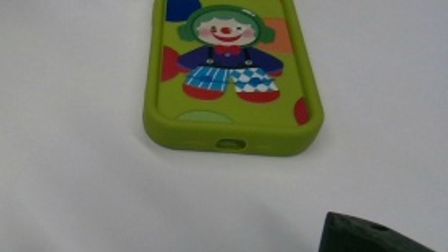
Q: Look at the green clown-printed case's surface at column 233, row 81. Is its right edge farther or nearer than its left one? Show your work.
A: Normal (right, down, forward): (0.18, -0.68, -0.71)
Result: farther
